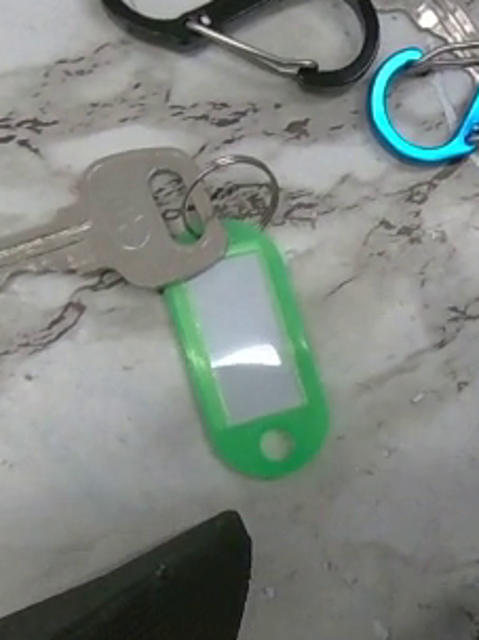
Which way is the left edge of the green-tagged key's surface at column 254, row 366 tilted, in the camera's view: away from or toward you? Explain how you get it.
Normal (right, down, forward): (0.14, -0.08, -0.99)
Result: Toward
